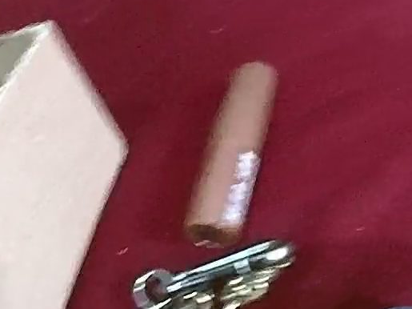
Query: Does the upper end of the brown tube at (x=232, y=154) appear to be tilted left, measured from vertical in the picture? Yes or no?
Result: no
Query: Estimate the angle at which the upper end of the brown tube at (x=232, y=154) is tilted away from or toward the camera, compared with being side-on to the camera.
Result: 37 deg away
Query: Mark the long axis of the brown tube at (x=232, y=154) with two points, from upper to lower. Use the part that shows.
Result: (x=256, y=61) and (x=211, y=247)
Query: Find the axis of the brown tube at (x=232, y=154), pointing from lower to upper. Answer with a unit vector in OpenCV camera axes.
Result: (0.20, -0.80, 0.57)
